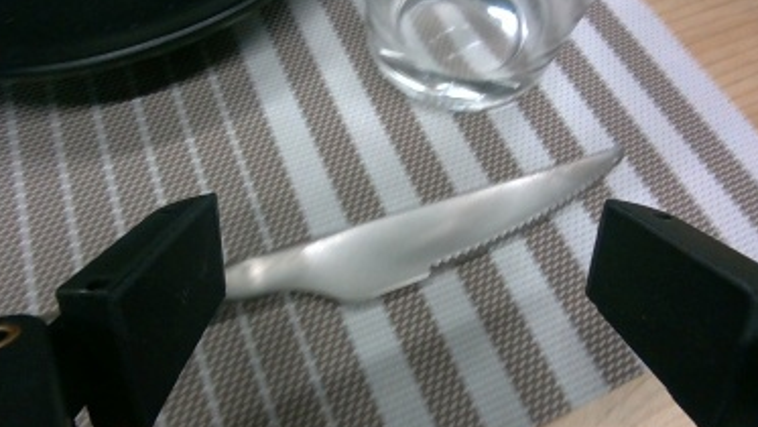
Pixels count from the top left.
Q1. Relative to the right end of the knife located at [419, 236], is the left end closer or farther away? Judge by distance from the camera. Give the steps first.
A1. Ends: left [228, 301]; right [627, 165]
Axis, right to left (right, down, forward): (-0.93, 0.30, -0.21)
Result: closer

